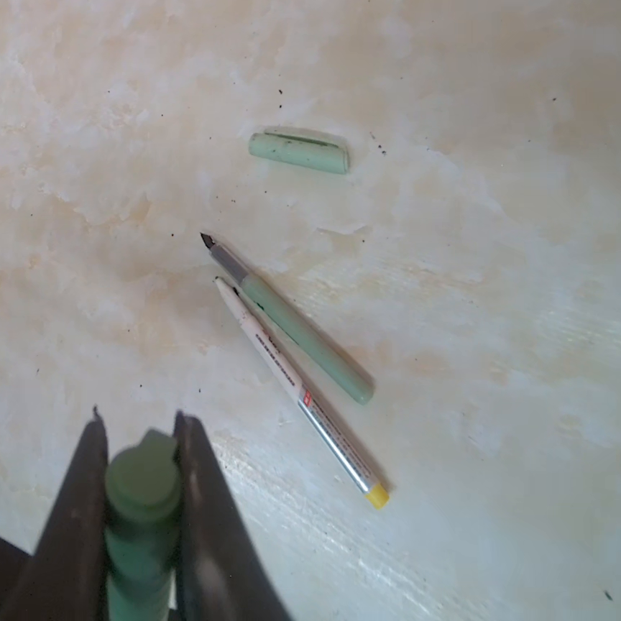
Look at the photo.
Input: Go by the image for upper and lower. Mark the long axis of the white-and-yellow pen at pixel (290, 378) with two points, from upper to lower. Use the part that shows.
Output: (215, 277) and (385, 504)
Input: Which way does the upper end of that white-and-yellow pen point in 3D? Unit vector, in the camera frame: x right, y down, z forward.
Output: x=-0.64, y=-0.74, z=0.17
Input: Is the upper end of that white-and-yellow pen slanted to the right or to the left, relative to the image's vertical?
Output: left
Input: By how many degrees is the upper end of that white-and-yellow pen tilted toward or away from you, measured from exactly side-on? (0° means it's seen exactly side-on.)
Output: 7° away
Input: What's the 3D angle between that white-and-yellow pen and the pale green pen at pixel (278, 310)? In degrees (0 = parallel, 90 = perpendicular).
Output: 8°
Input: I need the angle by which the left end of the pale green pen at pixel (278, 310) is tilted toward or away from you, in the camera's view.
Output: 13° away
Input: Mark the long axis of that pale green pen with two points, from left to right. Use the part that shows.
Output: (200, 234) and (370, 398)
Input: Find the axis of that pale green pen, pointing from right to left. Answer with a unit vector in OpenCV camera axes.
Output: x=-0.74, y=-0.65, z=0.18
